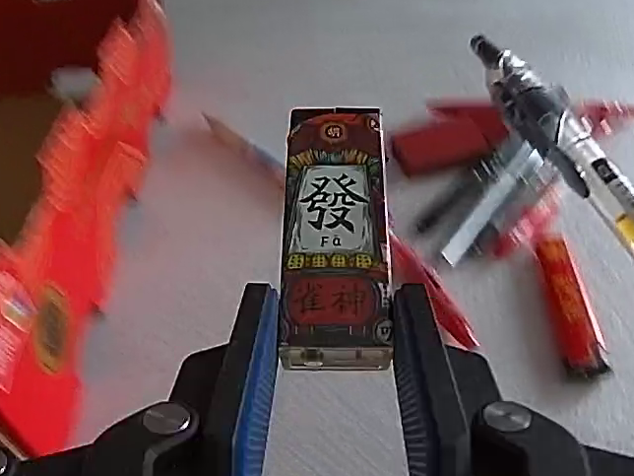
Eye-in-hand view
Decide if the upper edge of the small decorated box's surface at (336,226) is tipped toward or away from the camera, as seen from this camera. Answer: away from the camera
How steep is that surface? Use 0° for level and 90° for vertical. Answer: 14 degrees
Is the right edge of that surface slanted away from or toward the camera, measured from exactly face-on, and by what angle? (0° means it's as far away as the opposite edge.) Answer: toward the camera by 2 degrees
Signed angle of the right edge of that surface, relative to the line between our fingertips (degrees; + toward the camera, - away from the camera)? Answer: 3
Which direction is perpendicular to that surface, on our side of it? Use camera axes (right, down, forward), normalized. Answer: x=-0.06, y=-0.49, z=-0.87
